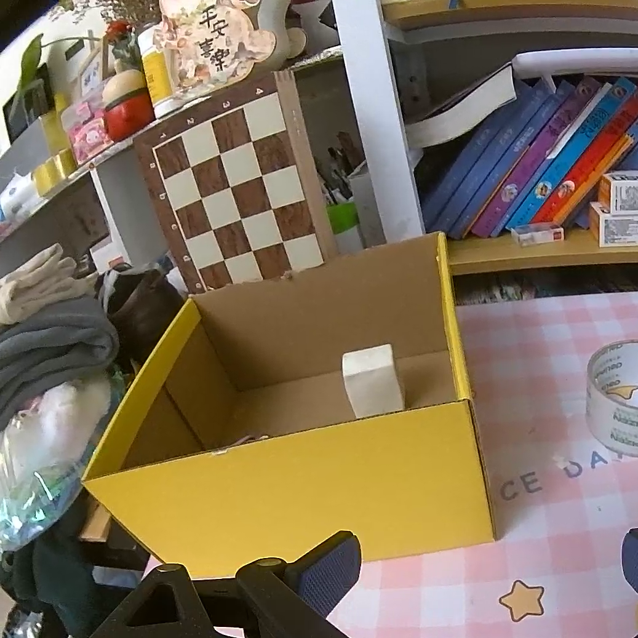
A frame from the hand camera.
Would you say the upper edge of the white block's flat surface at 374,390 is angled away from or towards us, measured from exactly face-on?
Towards us
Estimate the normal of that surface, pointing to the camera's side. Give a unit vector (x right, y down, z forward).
(-0.09, 0.49, -0.86)
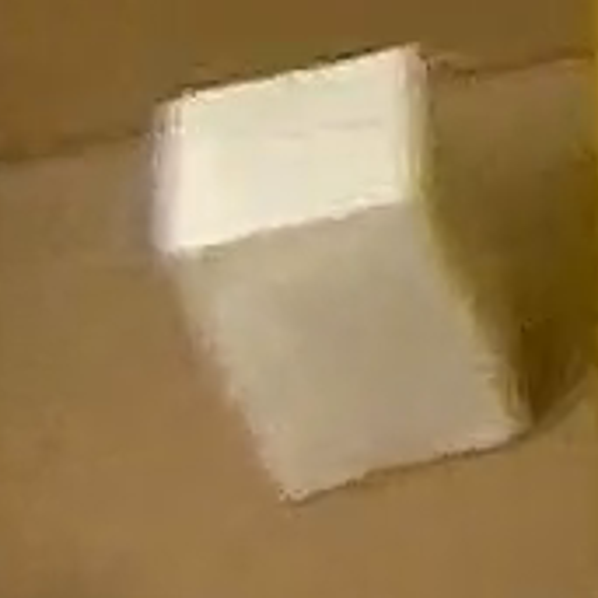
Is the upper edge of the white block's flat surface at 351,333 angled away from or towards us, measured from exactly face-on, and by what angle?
Towards us by 47 degrees
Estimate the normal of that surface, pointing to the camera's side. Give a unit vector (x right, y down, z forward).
(-0.02, 0.72, -0.69)
